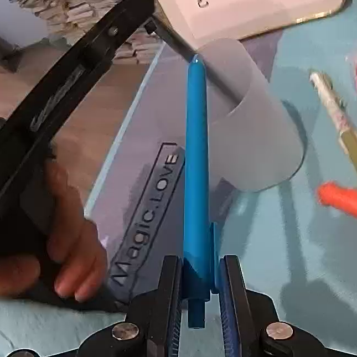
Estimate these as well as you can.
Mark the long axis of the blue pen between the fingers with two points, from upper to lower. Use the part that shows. 196,56 and 199,327
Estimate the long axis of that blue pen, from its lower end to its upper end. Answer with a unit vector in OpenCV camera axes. x=0.02, y=-0.80, z=0.59
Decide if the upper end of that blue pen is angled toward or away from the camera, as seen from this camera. Away from the camera
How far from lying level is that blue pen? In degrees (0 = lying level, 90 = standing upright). 7°
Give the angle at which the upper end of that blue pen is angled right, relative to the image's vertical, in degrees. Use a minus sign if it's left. -1
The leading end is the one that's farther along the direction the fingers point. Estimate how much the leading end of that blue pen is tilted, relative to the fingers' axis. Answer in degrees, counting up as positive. 39
